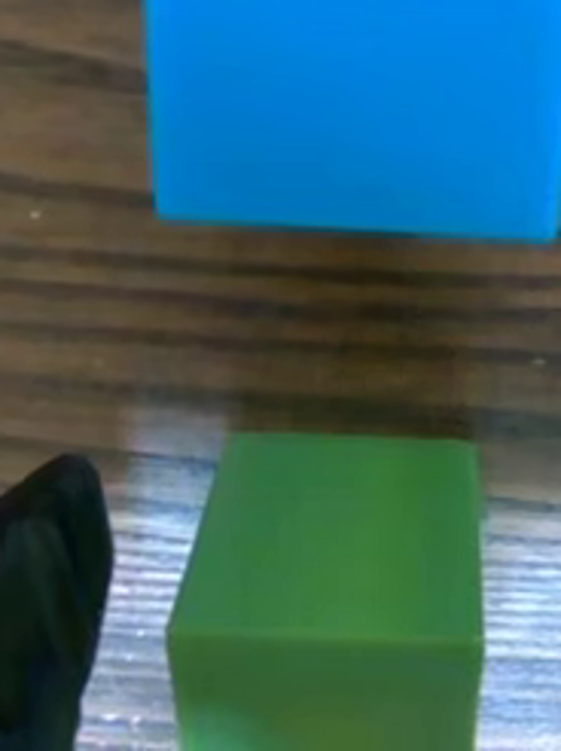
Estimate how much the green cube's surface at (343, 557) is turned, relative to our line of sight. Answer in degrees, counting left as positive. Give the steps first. Normal (right, down, forward): x=-0.03, y=-0.82, z=-0.58
Result: 0
